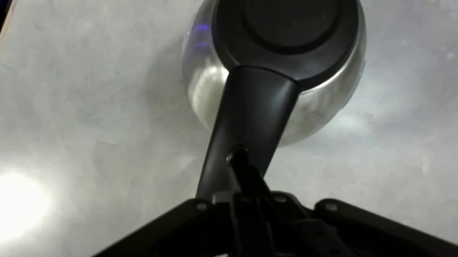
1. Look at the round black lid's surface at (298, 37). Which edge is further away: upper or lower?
Upper
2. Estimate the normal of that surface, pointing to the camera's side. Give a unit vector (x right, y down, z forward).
[0.04, -0.12, -0.99]
